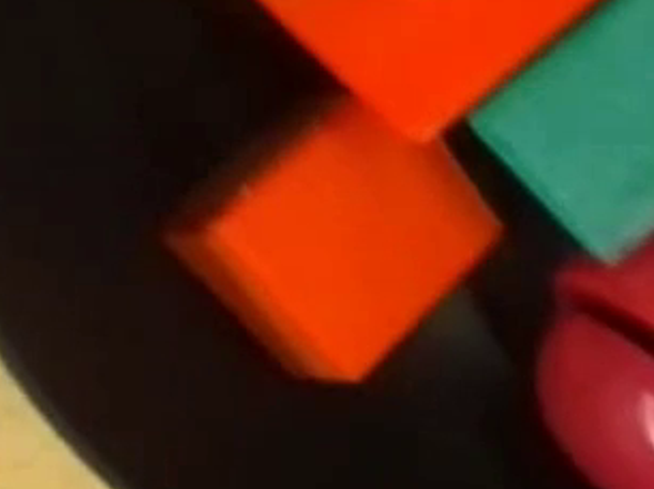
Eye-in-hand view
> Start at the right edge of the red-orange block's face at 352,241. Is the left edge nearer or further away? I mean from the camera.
Nearer.
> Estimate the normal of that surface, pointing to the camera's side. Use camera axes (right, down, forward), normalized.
(0.46, 0.00, -0.89)
